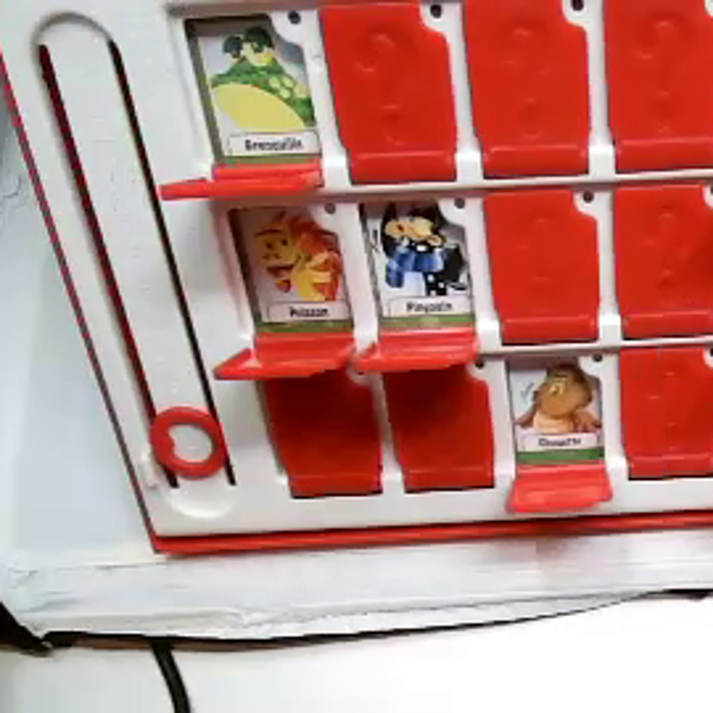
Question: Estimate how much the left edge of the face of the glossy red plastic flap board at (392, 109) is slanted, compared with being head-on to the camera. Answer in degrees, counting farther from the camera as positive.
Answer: 10

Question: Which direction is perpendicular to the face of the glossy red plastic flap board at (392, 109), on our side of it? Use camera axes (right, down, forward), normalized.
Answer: (-0.21, 0.24, -0.95)

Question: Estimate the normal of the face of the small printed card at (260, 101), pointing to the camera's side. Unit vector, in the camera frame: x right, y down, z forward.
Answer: (-0.24, 0.29, -0.93)

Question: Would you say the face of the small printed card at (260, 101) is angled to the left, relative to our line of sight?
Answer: yes

